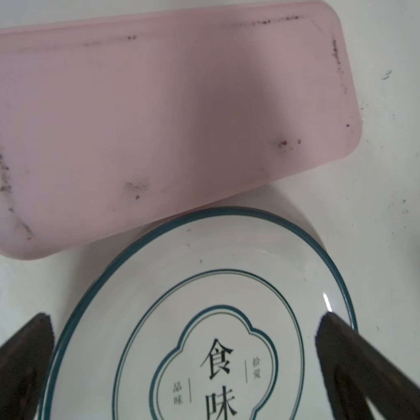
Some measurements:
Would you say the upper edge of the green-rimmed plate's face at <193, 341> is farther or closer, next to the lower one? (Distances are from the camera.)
closer

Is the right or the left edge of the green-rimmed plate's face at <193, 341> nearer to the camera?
the left edge

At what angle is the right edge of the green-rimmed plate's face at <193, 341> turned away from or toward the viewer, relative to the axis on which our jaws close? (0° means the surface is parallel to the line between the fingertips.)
18 degrees away from the viewer

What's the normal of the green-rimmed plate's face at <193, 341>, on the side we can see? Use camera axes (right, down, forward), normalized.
[0.42, 0.07, -0.91]

